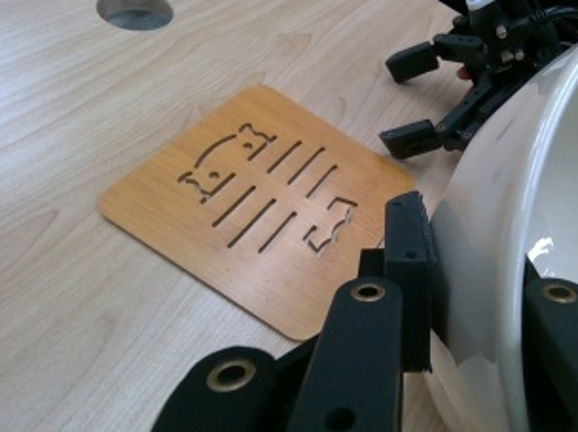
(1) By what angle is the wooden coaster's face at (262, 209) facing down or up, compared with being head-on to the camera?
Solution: 32° up
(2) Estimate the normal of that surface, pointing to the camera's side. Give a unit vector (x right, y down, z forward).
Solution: (0.09, -0.51, -0.85)
